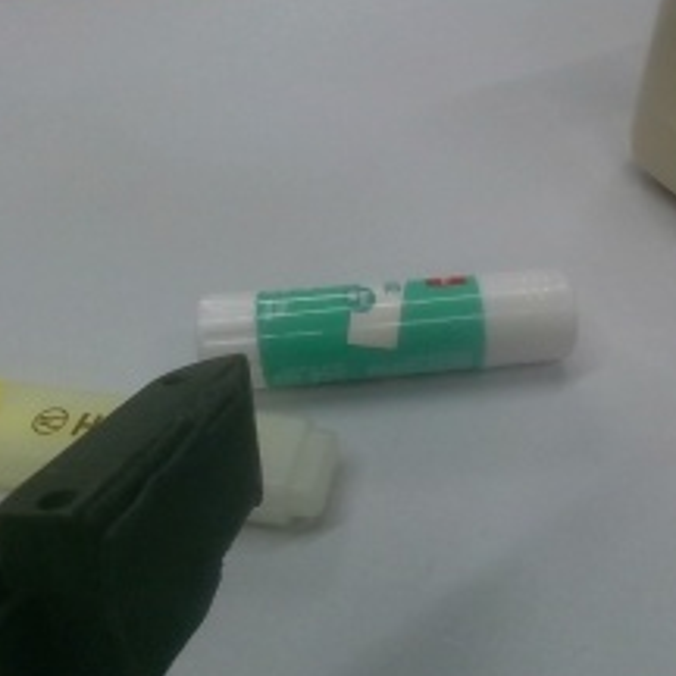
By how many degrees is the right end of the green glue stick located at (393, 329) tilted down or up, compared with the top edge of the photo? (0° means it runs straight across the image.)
Up by 5°.
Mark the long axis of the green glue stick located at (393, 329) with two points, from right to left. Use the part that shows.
(574, 314) and (199, 345)
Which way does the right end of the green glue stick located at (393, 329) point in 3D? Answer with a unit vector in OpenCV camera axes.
[1.00, -0.08, -0.03]
